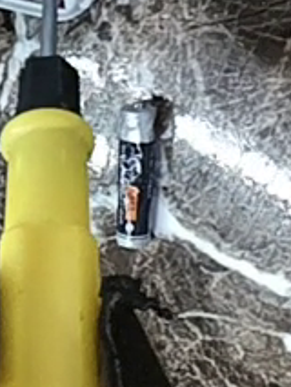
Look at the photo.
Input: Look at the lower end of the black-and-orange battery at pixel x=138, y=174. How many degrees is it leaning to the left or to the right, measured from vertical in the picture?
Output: 3° to the left
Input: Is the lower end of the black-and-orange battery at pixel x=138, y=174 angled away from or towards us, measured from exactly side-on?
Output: Away from us
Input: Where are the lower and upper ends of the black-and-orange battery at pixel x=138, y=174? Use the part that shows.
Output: x=134, y=248 and x=141, y=100
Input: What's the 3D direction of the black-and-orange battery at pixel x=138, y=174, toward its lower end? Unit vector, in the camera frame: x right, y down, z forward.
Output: (-0.04, 0.94, 0.35)
